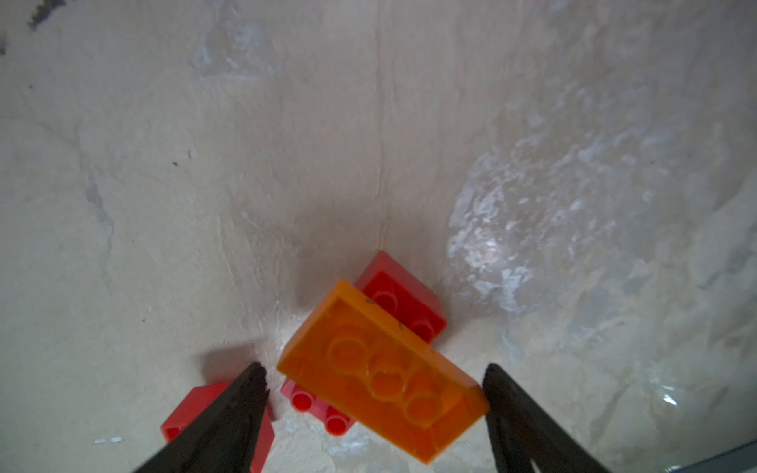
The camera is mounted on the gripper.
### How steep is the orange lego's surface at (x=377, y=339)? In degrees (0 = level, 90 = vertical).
2°.

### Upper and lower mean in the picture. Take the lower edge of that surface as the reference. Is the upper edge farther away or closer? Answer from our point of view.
Closer.

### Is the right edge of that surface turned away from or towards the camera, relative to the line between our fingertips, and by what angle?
4° towards.

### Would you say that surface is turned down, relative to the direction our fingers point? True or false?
False.

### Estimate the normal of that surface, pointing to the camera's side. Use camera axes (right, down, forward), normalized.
[-0.04, 0.23, -0.97]

